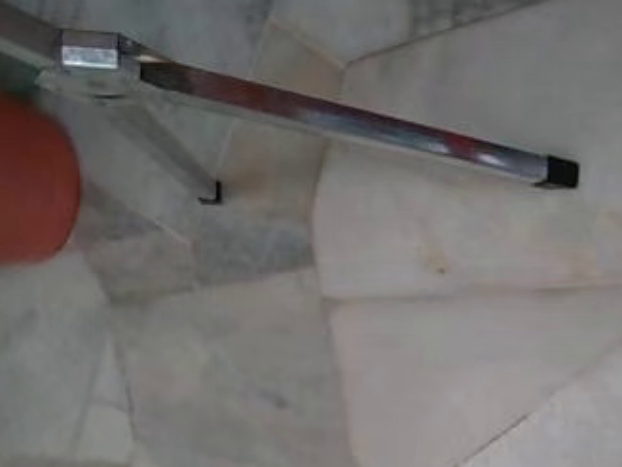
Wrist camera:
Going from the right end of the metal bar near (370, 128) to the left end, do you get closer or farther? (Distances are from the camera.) Closer.
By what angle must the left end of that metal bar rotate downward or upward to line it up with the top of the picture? Turn it 13 deg downward.
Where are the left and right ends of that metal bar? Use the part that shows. (136, 74) and (578, 177)
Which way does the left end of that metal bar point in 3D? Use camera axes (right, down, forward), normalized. (-0.94, -0.11, -0.33)
